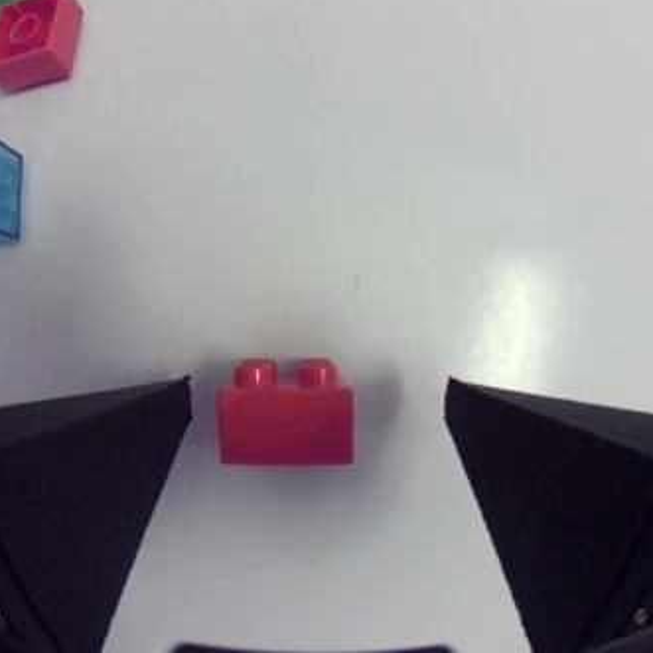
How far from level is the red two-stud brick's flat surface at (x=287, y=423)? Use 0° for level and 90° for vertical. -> 2°
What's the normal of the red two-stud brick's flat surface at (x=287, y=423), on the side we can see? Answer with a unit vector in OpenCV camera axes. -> [0.08, 0.04, -1.00]
